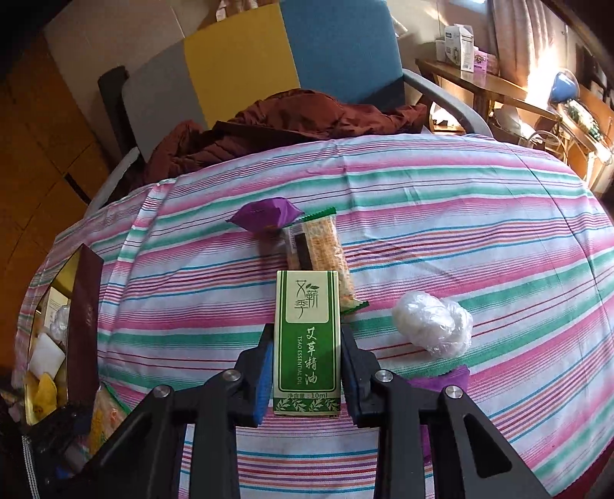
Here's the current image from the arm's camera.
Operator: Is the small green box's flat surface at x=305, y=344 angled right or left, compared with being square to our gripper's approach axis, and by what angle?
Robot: Left by 4°
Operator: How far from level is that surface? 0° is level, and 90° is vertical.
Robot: 11°
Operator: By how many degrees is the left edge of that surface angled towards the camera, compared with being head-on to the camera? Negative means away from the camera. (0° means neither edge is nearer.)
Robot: -3
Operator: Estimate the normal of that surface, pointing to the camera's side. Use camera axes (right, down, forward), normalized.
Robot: x=-0.05, y=-0.48, z=-0.88
